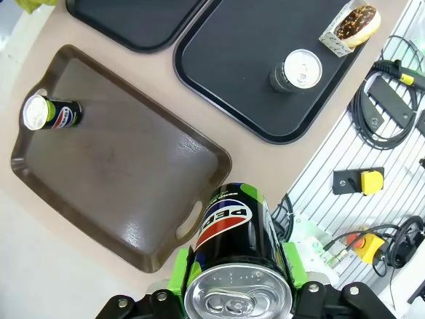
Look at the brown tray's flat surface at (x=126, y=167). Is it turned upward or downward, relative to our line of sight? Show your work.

Normal (right, down, forward): (-0.02, 0.18, -0.98)
Result: Downward.

